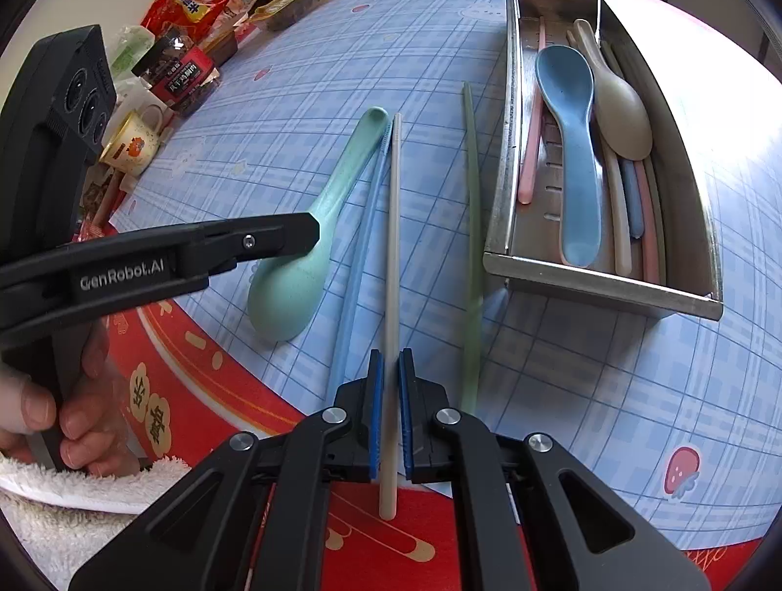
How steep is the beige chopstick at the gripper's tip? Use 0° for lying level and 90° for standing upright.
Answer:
2 degrees.
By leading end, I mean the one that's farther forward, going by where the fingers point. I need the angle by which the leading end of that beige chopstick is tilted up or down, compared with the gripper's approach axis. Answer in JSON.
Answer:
{"direction": "up", "degrees": 56}
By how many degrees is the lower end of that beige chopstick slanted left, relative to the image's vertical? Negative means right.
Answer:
1
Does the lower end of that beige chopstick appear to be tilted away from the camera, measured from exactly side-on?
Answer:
No.
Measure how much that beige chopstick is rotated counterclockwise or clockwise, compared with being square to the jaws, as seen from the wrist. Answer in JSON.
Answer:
{"direction": "clockwise", "degrees": 1}
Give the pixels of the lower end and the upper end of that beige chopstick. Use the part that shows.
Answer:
[388, 520] and [395, 113]
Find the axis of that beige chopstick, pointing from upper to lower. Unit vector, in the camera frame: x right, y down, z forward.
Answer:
x=-0.02, y=0.96, z=-0.28
